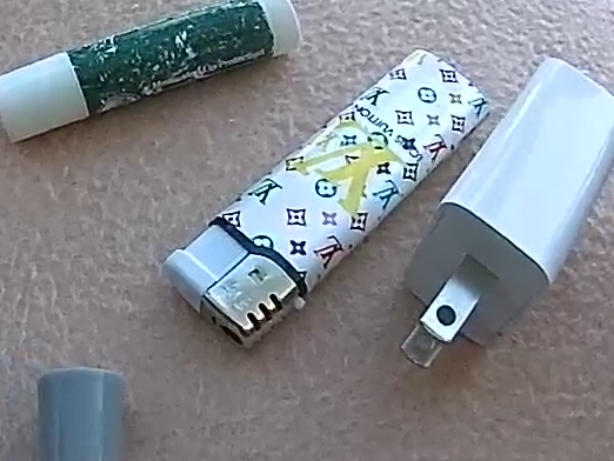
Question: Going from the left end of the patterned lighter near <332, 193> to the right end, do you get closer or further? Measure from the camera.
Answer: Further

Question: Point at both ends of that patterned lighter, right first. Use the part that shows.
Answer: <458, 68> and <202, 318>

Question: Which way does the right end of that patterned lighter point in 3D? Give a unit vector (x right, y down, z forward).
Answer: (0.66, -0.63, 0.41)

